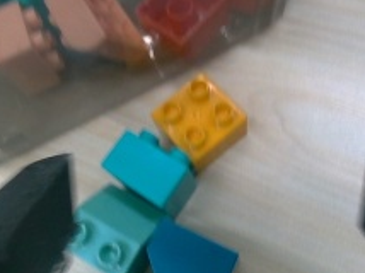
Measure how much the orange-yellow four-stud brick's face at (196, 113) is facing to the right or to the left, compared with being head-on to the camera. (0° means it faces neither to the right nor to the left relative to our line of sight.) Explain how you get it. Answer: Normal (right, down, forward): x=-0.12, y=-0.36, z=-0.92
Result: 5° left
